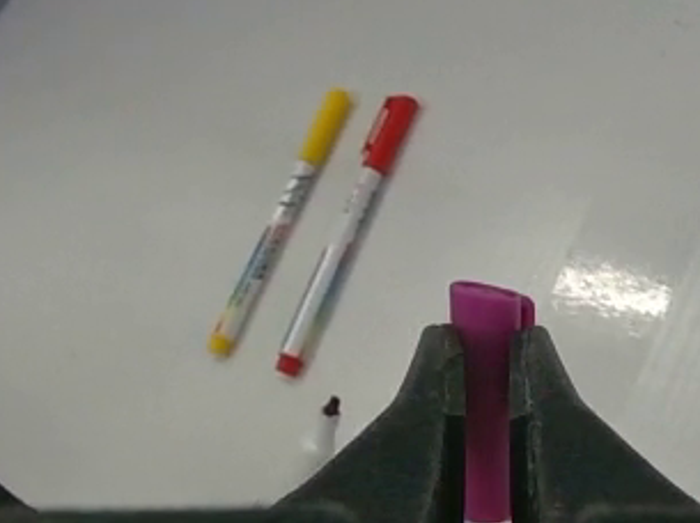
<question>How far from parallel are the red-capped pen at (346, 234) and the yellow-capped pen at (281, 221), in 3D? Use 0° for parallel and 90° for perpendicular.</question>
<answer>1 deg</answer>
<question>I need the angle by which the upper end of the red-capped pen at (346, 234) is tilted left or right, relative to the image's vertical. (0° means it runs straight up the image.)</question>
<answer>Right by 23 deg</answer>
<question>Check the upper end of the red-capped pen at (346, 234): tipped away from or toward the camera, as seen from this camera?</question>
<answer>Away</answer>
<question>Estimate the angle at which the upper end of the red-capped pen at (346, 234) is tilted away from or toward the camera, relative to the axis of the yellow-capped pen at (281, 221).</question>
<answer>0 deg</answer>
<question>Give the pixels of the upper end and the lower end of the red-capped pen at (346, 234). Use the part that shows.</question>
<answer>(406, 94) and (286, 375)</answer>
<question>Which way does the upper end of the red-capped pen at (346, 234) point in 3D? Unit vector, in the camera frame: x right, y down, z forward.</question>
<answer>[0.37, -0.90, 0.24]</answer>
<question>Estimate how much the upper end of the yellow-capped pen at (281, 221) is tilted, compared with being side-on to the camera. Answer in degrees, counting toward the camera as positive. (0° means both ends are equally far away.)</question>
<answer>-15</answer>
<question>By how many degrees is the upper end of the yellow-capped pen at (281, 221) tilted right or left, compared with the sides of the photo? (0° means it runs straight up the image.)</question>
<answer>Right by 26 deg</answer>
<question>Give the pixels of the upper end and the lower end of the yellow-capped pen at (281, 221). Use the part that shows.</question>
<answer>(344, 91) and (216, 355)</answer>
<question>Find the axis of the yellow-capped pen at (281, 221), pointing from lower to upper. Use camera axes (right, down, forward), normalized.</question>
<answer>[0.39, -0.88, 0.25]</answer>
